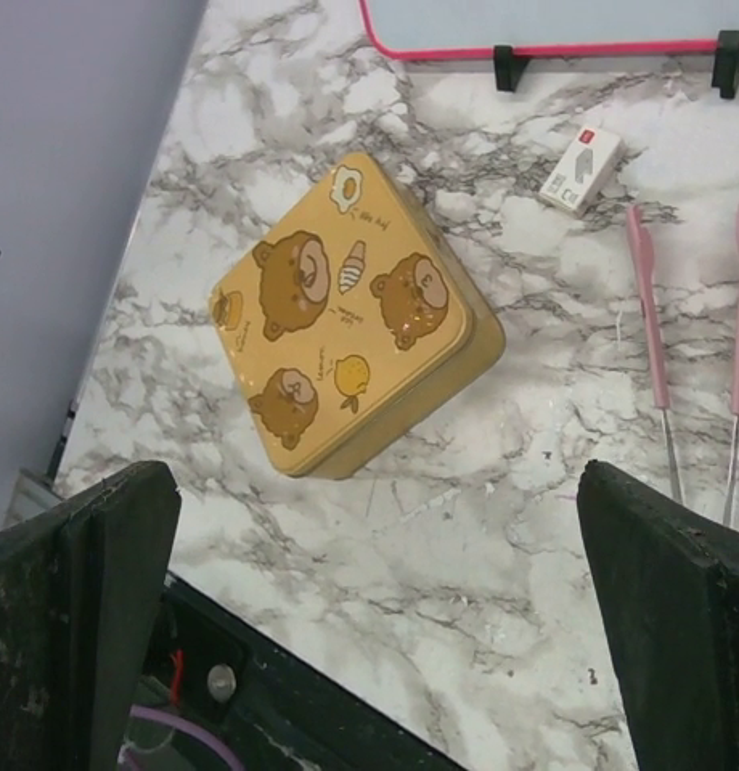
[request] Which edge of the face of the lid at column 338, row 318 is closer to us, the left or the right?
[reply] Right
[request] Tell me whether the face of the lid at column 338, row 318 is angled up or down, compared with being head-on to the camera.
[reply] Up
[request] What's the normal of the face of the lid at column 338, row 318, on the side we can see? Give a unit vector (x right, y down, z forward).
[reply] x=-0.58, y=-0.17, z=-0.80
